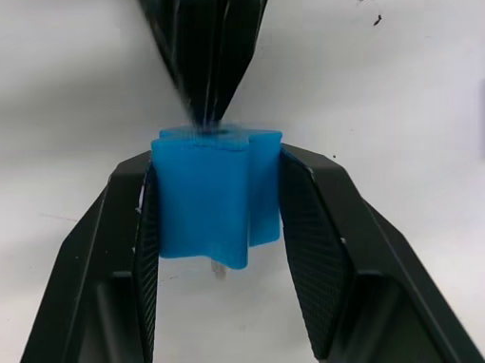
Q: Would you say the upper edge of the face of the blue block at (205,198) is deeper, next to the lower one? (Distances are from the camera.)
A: no
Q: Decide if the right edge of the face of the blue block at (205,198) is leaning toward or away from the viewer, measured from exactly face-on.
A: toward
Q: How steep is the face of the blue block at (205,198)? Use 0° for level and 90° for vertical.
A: 25 deg
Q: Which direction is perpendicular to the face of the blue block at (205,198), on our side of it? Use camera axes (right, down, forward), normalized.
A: (-0.08, 0.24, -0.97)
